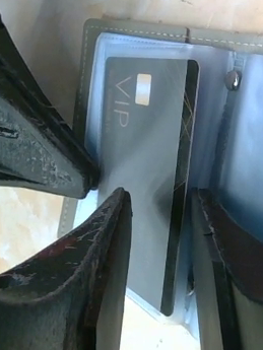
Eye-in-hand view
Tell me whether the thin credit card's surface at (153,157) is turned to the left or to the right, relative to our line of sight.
Left
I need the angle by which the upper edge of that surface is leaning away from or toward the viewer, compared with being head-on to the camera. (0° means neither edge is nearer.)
Toward by 5°
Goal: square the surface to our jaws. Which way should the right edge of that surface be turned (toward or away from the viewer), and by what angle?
Turn it away from the viewer by 48°
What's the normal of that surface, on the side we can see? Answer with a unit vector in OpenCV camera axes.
[-0.80, 0.08, -0.60]
